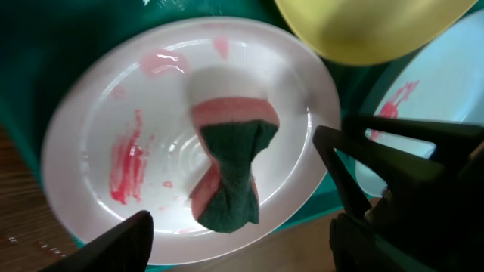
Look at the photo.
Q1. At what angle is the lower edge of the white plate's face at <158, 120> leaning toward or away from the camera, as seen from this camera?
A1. away by 28°

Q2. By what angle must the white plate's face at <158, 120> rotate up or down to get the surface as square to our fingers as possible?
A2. turn it up by 7°

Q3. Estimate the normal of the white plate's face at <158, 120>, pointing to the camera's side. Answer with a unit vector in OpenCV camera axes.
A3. (0.34, 0.52, -0.79)

